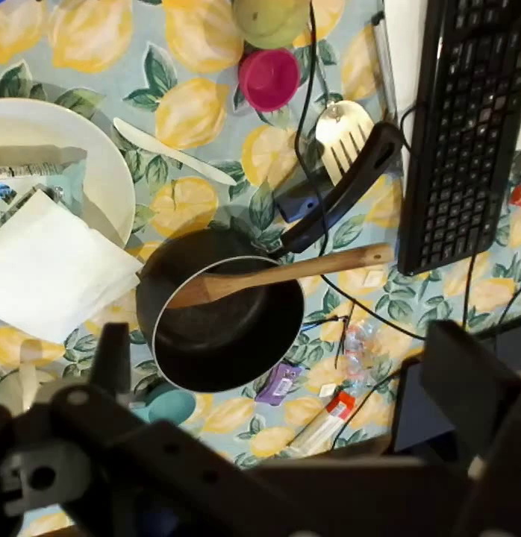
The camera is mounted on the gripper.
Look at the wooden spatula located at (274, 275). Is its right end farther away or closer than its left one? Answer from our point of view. closer
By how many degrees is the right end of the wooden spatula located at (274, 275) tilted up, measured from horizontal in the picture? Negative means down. 11
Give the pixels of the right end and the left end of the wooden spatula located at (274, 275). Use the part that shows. (393, 251) and (164, 297)
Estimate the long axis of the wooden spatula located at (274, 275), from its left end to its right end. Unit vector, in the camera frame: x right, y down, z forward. (0.96, -0.20, -0.22)
